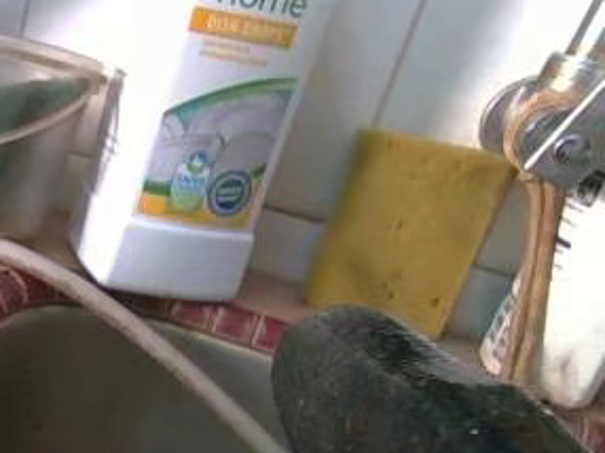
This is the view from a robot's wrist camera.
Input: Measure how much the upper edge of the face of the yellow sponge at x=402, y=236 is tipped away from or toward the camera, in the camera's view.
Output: Toward by 10°.
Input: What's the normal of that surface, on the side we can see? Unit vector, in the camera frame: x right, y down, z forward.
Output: (0.04, 0.17, -0.99)
